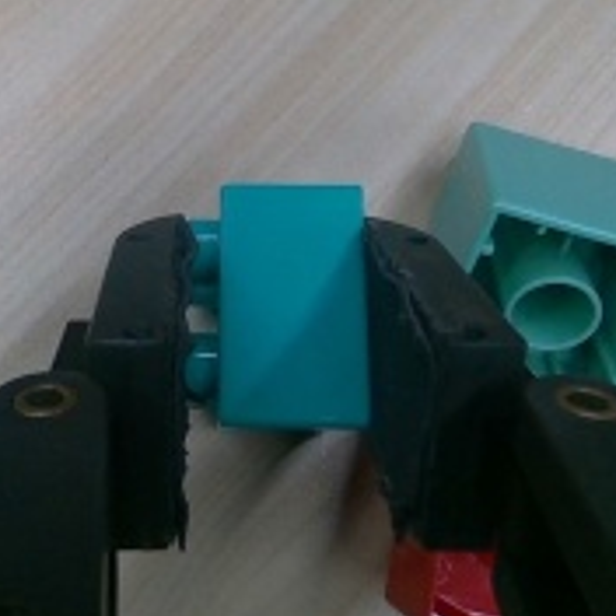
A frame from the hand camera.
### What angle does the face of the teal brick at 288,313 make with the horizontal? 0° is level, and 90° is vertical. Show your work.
Normal (right, down, forward): (0.11, -0.27, -0.96)
Up: (0.15, -0.17, -0.97)
Result: 6°

